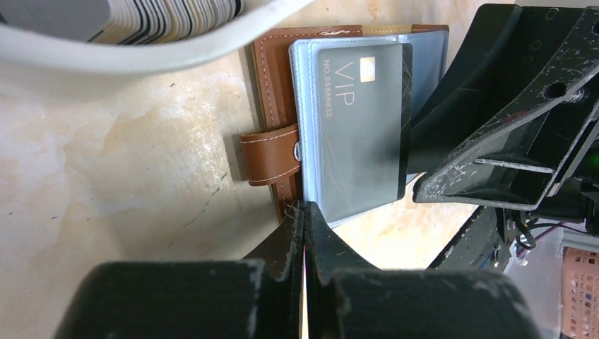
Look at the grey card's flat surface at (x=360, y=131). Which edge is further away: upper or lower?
The lower edge.
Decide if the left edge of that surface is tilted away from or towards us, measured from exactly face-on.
Towards us.
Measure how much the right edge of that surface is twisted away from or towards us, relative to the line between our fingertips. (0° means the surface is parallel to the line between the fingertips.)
Away from us by 33 degrees.
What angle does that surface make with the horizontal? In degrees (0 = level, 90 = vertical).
12 degrees.
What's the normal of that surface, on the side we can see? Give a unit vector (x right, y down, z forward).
x=0.52, y=0.23, z=-0.82
